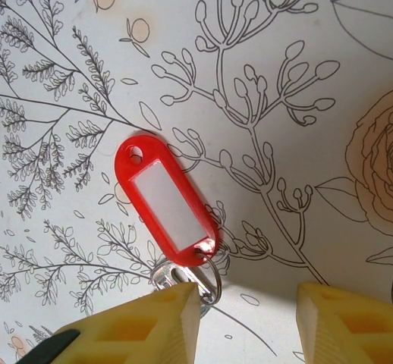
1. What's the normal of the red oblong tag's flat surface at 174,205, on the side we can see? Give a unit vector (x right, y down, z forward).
[-0.37, 0.13, -0.92]
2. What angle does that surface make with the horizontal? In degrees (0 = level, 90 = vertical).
11°.
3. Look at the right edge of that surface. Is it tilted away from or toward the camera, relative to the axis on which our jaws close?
Toward.
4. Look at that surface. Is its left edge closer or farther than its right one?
Farther.
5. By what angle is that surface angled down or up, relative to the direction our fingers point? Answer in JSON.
{"direction": "up", "degrees": 18}
